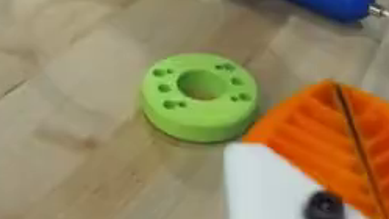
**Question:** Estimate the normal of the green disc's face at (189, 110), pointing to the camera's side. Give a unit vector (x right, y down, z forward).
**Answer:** [0.09, -0.75, -0.66]

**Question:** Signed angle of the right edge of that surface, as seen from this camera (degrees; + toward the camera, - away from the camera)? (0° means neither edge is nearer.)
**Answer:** -8

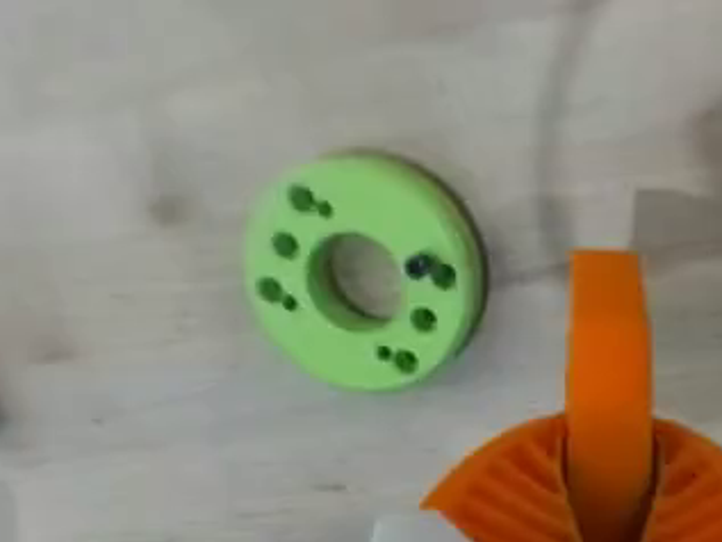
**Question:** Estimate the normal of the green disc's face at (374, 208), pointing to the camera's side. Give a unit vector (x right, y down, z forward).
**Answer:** [-0.38, 0.24, -0.89]

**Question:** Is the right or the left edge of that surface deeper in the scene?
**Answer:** left

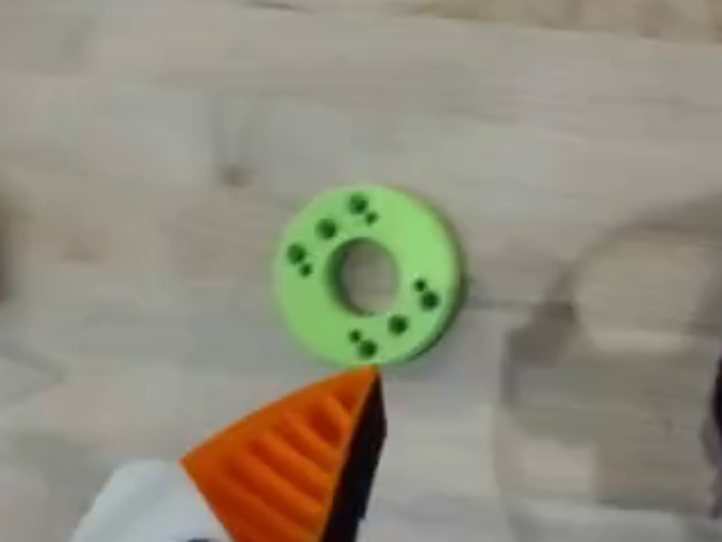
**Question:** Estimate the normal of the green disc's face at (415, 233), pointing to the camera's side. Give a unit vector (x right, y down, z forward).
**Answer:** [-0.31, -0.01, -0.95]

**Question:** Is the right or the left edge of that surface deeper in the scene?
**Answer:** left

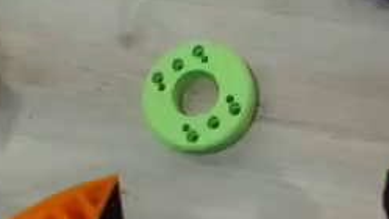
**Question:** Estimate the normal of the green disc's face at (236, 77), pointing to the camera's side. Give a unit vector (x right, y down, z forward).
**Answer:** [-0.30, -0.28, -0.91]

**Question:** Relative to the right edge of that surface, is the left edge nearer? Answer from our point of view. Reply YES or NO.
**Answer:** NO

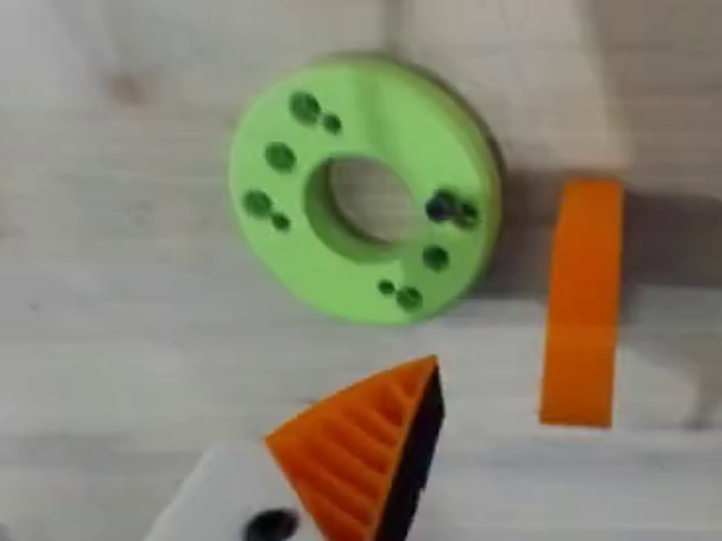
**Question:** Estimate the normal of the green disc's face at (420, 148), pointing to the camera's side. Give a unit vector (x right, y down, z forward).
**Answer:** [-0.31, 0.43, -0.85]

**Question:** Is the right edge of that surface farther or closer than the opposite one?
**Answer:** closer

